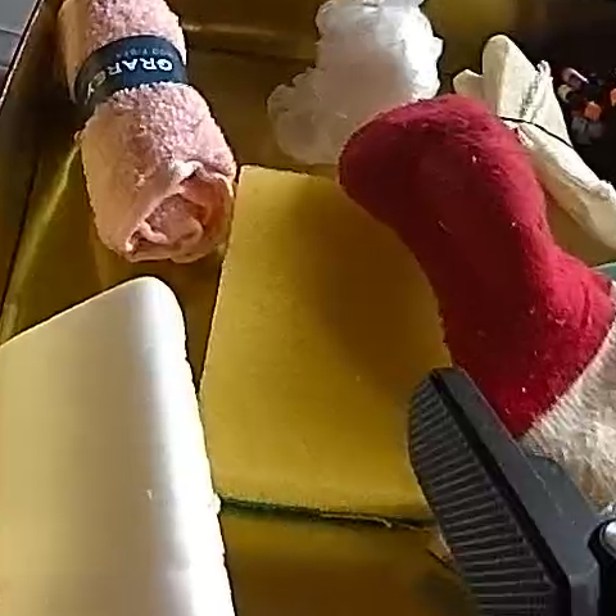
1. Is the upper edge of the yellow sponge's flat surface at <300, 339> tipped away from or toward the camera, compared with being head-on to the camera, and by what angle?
27 degrees away from the camera
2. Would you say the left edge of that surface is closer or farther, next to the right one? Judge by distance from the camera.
closer
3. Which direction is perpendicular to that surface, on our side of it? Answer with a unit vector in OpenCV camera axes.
x=0.15, y=-0.48, z=-0.87
